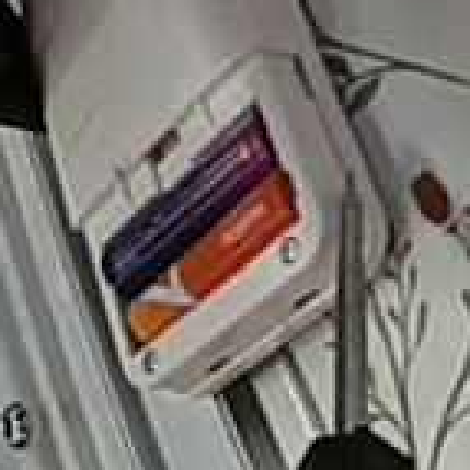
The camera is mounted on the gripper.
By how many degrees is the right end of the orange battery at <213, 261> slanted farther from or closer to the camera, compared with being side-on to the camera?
closer to the camera by 40 deg
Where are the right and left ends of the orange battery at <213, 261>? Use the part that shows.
<296, 190> and <131, 333>
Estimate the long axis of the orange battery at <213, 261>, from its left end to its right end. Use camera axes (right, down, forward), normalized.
[0.60, -0.52, -0.61]
